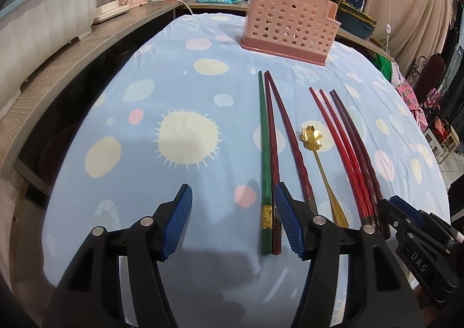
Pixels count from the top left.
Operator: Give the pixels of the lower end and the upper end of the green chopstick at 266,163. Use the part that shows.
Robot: 266,255 and 259,71
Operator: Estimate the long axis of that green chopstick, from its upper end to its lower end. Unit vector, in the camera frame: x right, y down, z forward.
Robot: [-0.07, 0.86, -0.50]
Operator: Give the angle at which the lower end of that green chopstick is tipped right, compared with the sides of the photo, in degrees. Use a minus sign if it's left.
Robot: 2
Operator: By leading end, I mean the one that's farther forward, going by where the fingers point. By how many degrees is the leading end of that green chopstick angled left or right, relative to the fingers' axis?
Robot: Right by 5 deg
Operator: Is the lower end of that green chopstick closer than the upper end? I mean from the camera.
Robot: Yes
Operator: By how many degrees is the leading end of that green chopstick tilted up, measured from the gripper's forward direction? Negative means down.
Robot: 36
